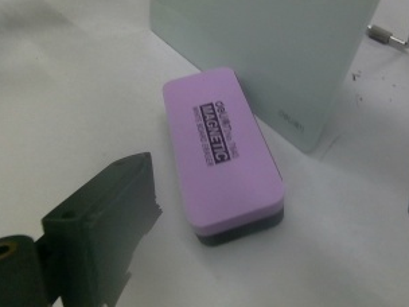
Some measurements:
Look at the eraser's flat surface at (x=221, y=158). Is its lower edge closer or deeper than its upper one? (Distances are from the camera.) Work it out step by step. Normal (right, down, forward): [-0.21, -0.57, -0.79]
Result: closer
